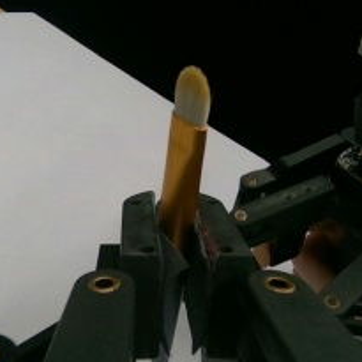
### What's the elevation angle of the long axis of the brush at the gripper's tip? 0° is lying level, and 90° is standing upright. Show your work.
Ends: upper 198,66; lower 172,248
Axis, lower to upper (right, down, forward): (0.13, -0.95, -0.30)
Up: (0.43, -0.74, -0.52)
Result: 65°

